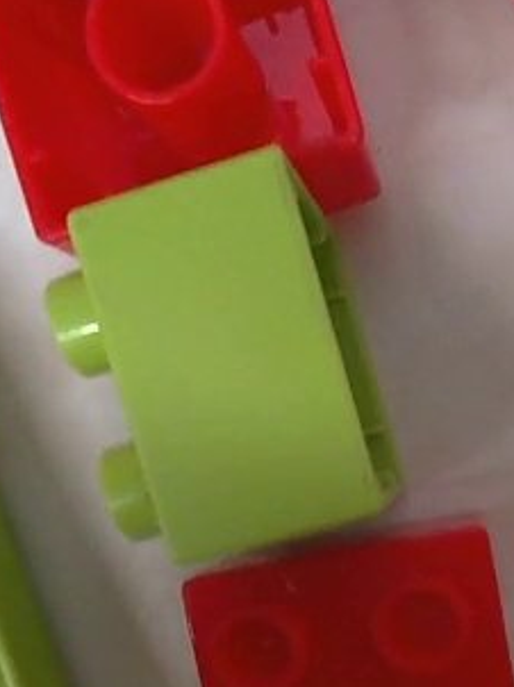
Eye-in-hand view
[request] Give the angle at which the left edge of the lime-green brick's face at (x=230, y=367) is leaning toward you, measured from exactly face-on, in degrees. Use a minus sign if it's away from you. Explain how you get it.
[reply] Normal (right, down, forward): [-0.22, -0.09, -0.97]
Result: -14
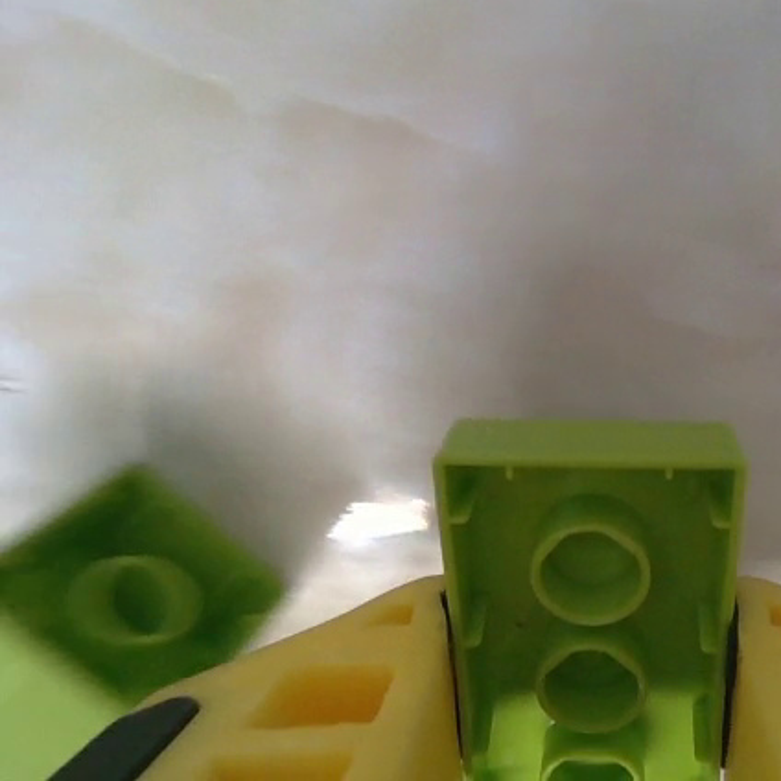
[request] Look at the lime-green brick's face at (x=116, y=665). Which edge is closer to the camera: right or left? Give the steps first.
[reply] Normal (right, down, forward): [0.67, -0.55, -0.51]
Result: Left
